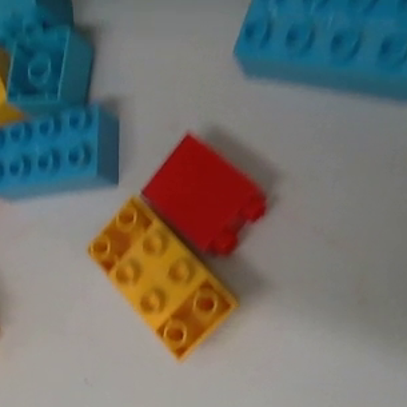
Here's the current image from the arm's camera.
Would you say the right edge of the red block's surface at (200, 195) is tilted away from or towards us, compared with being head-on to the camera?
Towards us.

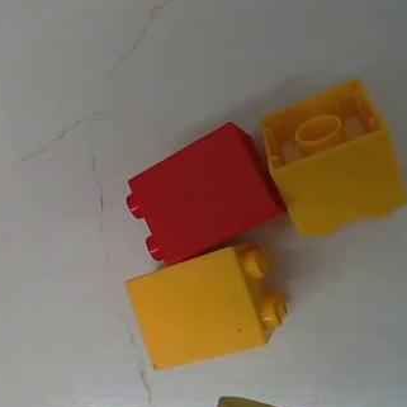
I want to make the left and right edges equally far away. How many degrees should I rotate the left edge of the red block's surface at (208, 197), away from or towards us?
Turn it 14 degrees towards us.

